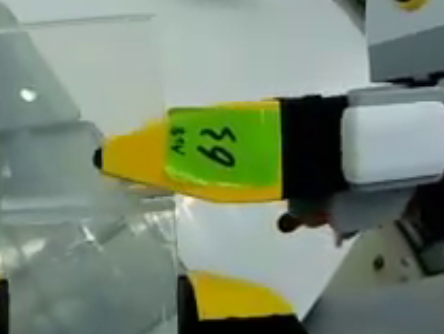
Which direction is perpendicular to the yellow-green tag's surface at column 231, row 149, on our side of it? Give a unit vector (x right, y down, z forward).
[0.03, 0.10, -0.99]
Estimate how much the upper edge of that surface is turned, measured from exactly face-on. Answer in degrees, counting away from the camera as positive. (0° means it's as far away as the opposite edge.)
-4
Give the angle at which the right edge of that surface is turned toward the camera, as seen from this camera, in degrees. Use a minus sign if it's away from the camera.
-3
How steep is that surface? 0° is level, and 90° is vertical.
62 deg.
